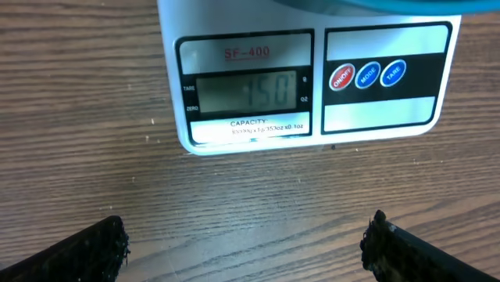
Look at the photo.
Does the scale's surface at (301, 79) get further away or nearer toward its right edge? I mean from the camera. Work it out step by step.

Normal (right, down, forward): (0.09, 0.35, -0.93)
Result: Further away.

